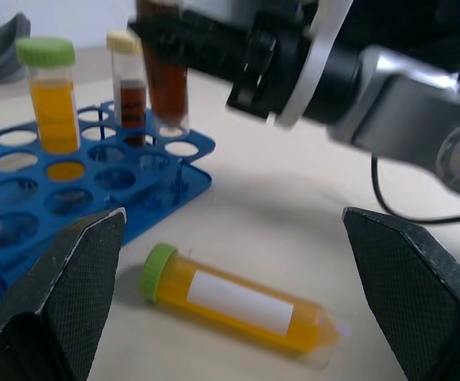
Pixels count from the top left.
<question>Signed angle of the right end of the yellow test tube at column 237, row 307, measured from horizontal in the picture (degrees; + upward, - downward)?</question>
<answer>-20</answer>
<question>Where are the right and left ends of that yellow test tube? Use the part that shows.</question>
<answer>column 345, row 345 and column 141, row 272</answer>
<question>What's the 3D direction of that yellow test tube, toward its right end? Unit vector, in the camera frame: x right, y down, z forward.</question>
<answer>x=0.95, y=0.27, z=-0.14</answer>
